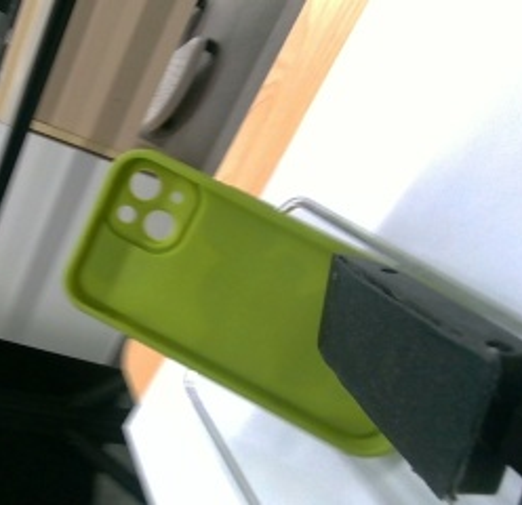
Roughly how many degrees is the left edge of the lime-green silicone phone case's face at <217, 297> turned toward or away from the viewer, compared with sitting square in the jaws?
17° away.

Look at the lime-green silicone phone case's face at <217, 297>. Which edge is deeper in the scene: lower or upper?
Lower.

